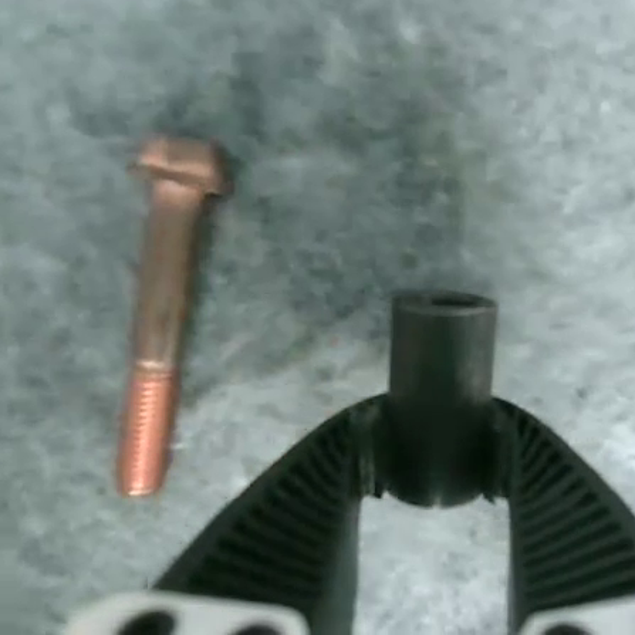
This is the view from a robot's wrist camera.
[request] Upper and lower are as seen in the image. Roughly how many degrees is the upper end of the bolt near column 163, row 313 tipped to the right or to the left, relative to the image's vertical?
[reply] Right by 8°
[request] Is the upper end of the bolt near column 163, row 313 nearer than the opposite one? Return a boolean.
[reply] True
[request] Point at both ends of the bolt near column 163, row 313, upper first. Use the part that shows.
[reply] column 187, row 138 and column 137, row 496
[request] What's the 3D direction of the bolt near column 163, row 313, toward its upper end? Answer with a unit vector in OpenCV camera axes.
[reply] (0.15, -0.98, -0.15)
